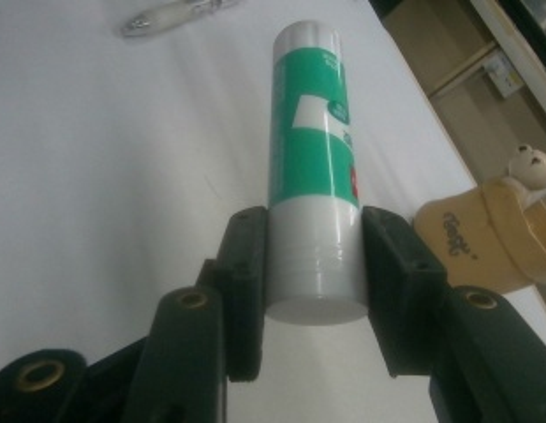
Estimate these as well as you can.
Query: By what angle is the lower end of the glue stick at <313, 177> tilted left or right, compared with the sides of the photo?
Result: 3 degrees right
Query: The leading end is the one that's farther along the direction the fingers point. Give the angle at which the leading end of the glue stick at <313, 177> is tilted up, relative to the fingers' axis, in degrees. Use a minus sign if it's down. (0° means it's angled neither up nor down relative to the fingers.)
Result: 44
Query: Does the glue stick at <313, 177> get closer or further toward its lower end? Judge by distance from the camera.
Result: closer
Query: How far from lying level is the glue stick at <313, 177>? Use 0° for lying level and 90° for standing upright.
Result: 7 degrees
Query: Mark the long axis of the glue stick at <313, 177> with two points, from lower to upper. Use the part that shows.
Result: <320, 325> and <304, 21>
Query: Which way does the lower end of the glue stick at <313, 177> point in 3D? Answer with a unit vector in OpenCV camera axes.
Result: [-0.01, 0.88, -0.47]
